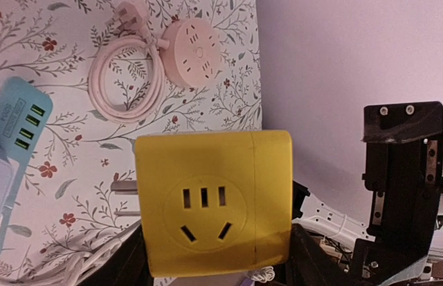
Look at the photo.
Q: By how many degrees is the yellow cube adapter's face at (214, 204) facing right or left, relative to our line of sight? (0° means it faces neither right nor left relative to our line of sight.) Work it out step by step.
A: Normal (right, down, forward): (0.14, 0.06, -0.99)
Result: 7 degrees right
